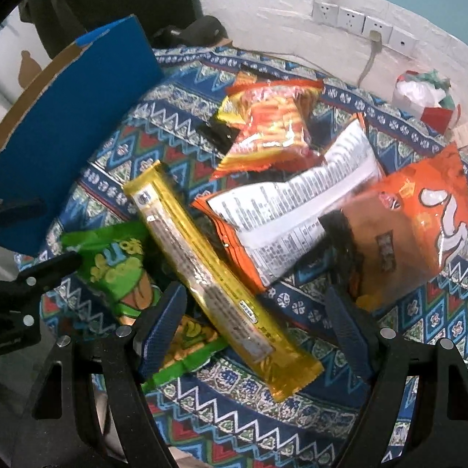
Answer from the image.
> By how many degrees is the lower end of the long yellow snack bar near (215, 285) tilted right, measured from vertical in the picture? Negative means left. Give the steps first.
Ends: lower (303, 389); upper (141, 171)
Result: 37
